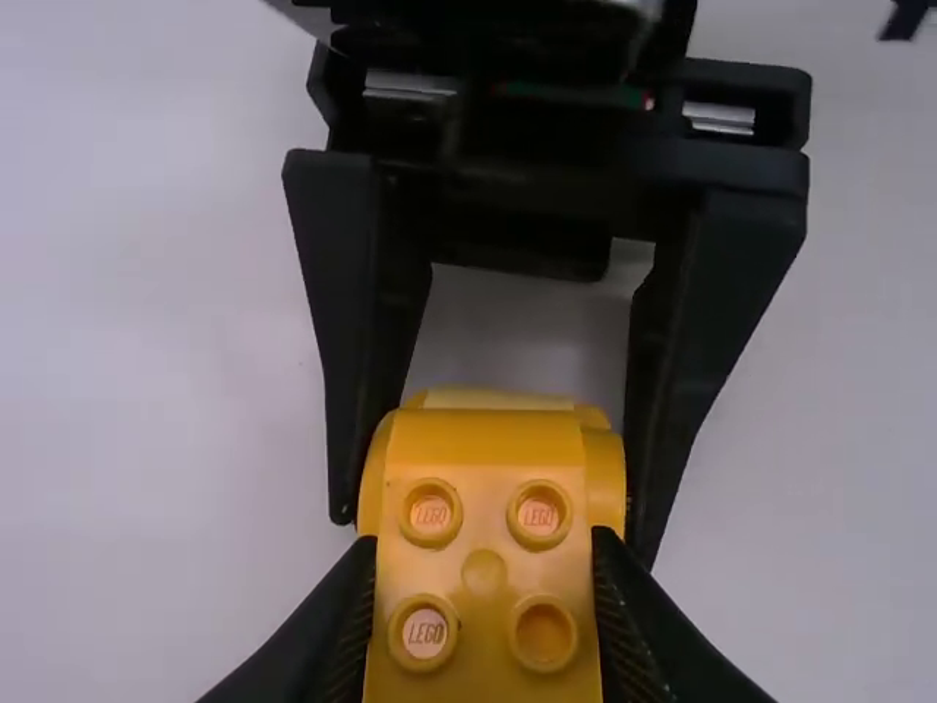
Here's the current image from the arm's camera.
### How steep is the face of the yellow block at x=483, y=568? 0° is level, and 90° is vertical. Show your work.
Normal (right, down, forward): [-0.05, -0.48, -0.87]
Up: [-0.07, -0.47, -0.88]
Result: 2 degrees

